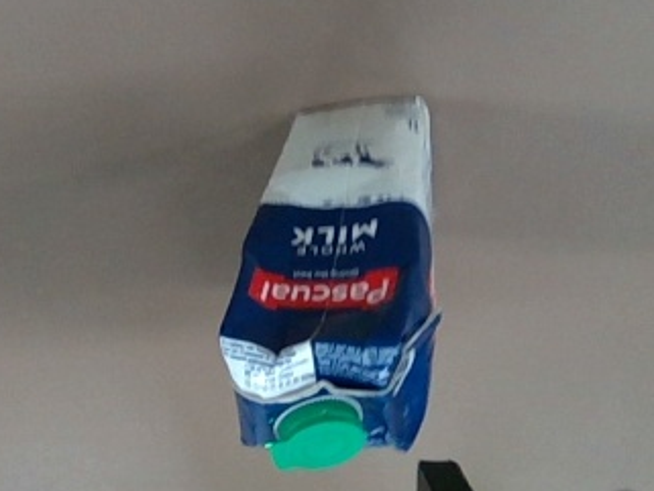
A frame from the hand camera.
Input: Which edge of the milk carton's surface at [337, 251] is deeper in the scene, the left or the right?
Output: Left.
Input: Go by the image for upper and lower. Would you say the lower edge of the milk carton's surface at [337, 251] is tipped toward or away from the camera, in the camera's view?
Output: Toward.
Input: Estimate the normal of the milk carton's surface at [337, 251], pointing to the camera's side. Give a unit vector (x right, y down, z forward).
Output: x=-0.10, y=-0.81, z=-0.57
